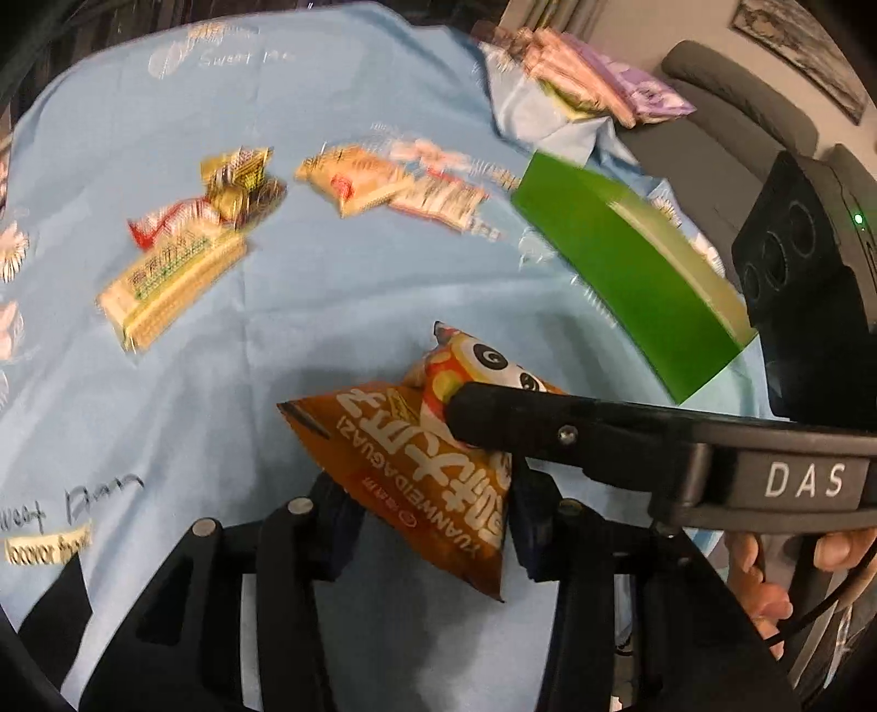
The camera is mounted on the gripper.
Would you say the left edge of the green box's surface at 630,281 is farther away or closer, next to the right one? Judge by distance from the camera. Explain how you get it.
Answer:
Normal (right, down, forward): x=-0.88, y=0.17, z=-0.45
Result: farther away
